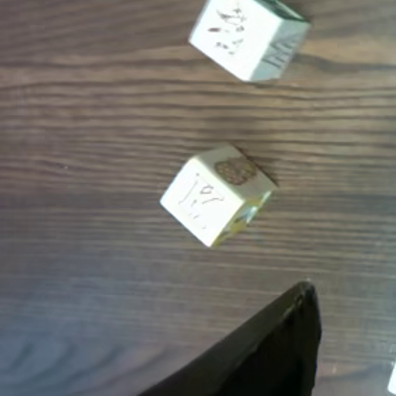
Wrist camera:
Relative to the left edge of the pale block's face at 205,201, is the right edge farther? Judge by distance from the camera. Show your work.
Normal (right, down, forward): [-0.61, 0.26, -0.75]
Result: Nope
